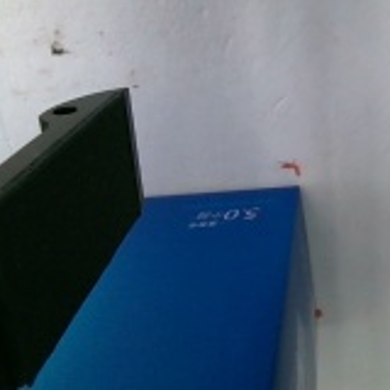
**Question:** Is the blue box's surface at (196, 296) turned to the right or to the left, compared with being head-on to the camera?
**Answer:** To the left.

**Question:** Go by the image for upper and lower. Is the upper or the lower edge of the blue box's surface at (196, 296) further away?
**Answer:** The upper edge.

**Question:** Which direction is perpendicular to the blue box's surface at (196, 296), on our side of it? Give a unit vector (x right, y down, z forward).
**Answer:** (-0.21, -0.88, -0.43)

